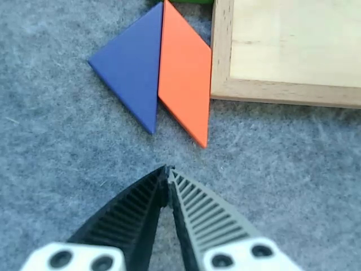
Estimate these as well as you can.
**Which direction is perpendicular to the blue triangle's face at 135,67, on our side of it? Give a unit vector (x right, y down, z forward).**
[0.09, -0.04, -1.00]

